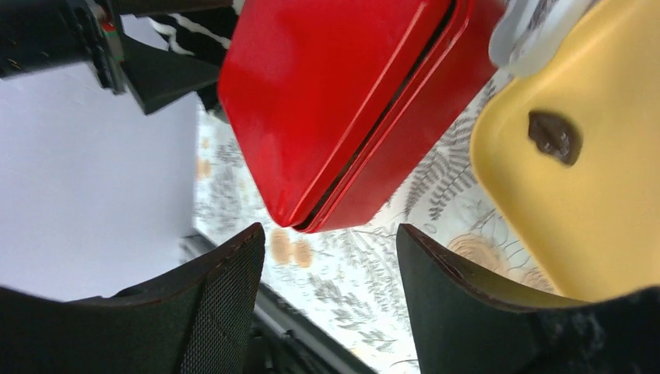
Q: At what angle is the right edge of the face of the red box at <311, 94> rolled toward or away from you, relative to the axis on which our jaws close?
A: 49 degrees toward me.
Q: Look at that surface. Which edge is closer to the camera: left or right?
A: The right edge.
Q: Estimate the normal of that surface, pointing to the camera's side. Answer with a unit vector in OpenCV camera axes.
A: (-0.77, -0.02, -0.64)
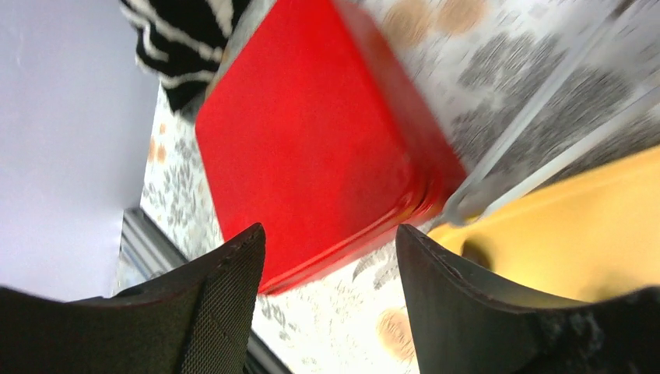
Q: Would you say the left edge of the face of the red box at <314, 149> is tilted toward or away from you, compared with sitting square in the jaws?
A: Away from me.
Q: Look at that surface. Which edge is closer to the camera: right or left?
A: The right edge.
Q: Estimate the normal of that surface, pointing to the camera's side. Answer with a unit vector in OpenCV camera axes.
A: (-0.64, -0.02, -0.77)
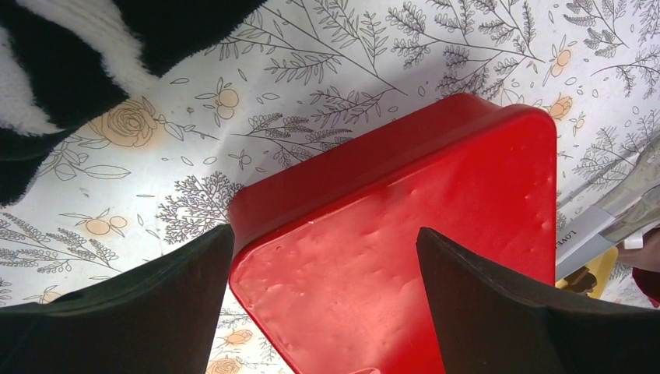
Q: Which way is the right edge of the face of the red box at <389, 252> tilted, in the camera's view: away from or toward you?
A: Away from me.
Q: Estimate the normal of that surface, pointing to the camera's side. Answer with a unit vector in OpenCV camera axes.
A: (0.28, 0.45, -0.85)
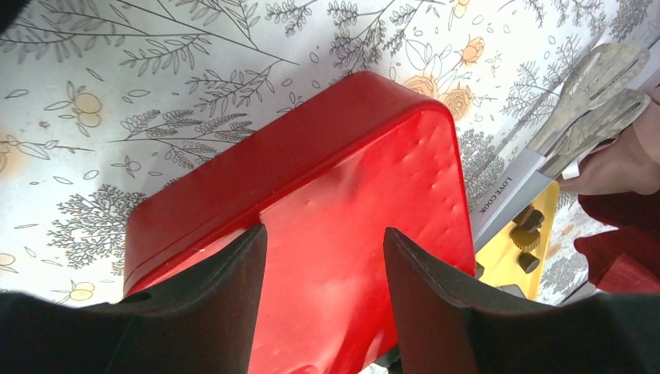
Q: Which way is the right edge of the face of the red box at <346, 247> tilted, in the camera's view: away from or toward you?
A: Away from me.
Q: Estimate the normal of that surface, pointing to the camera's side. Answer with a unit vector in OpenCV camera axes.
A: (0.43, 0.47, -0.77)
